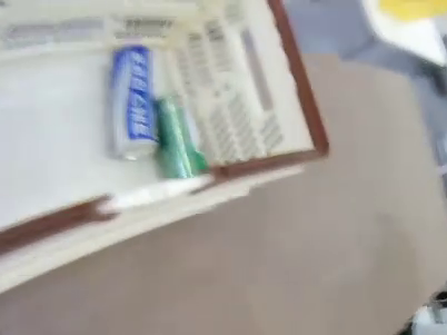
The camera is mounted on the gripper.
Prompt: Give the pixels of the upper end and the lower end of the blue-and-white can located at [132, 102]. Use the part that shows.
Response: [129, 45] and [138, 158]

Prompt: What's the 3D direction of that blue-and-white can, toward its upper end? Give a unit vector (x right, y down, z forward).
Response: [-0.20, -0.94, 0.27]

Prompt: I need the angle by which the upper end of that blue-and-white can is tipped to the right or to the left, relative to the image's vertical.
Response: left by 5 degrees

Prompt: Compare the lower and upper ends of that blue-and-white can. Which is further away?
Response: upper

